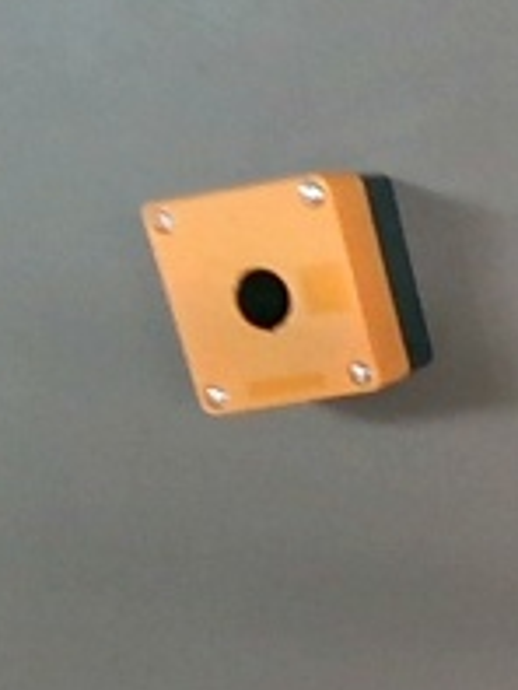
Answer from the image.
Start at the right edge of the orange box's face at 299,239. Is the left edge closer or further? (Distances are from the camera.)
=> Further
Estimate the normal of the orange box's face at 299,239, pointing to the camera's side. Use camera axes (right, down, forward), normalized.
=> [-0.42, 0.14, -0.90]
